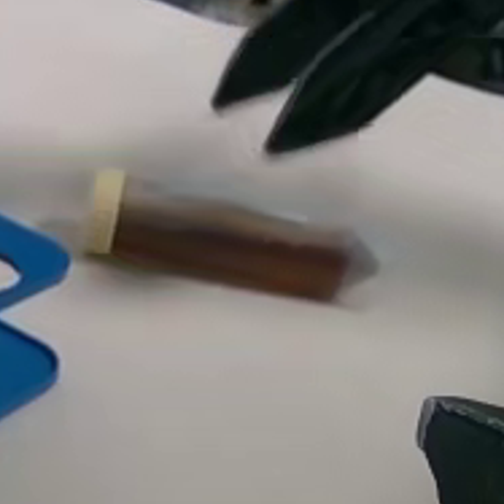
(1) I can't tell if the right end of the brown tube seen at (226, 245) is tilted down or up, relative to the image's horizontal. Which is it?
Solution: down
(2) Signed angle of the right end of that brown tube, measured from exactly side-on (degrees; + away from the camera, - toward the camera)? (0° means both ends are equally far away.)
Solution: 4
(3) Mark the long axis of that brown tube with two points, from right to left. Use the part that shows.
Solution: (371, 275) and (87, 216)
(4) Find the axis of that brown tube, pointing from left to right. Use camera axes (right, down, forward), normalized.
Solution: (0.97, 0.22, 0.09)
